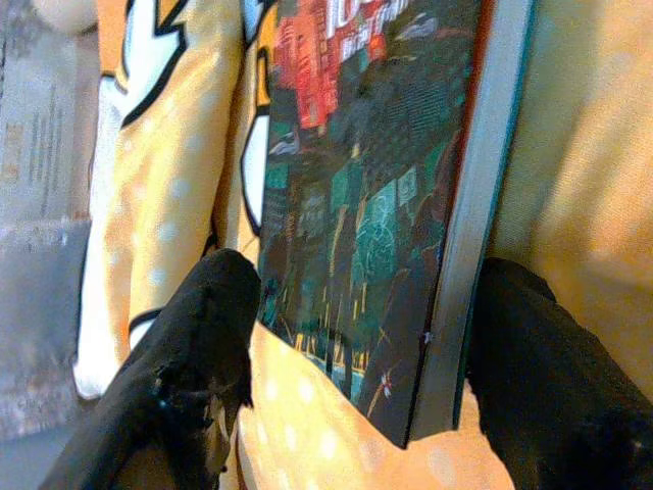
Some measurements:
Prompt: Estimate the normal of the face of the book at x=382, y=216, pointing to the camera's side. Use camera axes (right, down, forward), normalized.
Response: (-0.91, -0.08, -0.41)

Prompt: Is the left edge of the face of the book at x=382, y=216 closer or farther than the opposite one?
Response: Farther.

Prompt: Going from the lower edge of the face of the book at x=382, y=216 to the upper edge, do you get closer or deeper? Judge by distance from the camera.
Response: Deeper.

